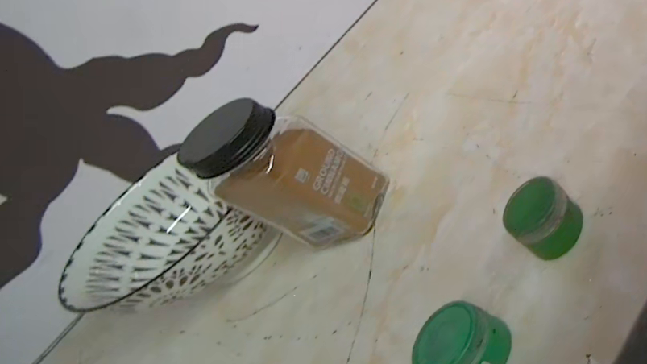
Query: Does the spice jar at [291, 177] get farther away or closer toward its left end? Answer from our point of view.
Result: Closer
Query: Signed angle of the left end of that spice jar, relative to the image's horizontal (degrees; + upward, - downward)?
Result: 30
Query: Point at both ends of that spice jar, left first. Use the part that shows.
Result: [198, 124] and [373, 225]
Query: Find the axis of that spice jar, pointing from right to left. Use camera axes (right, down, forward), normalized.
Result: x=-0.71, y=-0.54, z=-0.45
